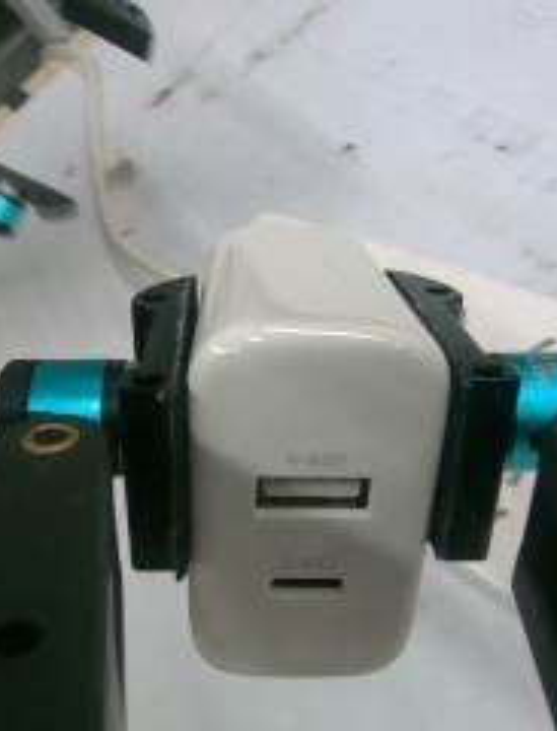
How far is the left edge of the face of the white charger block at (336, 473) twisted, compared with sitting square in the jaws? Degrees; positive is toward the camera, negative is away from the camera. -1
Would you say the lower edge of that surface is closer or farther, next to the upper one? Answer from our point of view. farther
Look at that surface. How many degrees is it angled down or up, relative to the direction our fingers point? down by 3°
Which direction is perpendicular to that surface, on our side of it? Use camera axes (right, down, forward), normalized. x=0.05, y=0.36, z=-0.93
